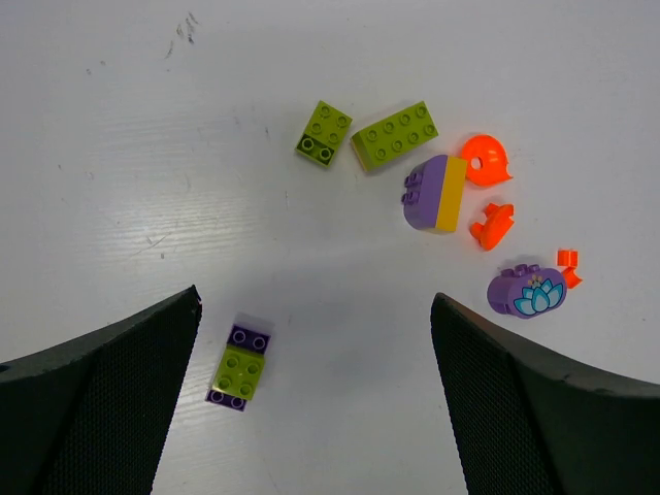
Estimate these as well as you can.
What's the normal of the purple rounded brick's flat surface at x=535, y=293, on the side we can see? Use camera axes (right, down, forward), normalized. [0.21, -0.03, -0.98]
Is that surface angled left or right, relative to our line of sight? Right
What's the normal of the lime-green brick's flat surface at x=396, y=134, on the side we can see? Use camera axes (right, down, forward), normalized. [0.25, 0.03, -0.97]
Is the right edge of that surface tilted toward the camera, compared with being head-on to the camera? No
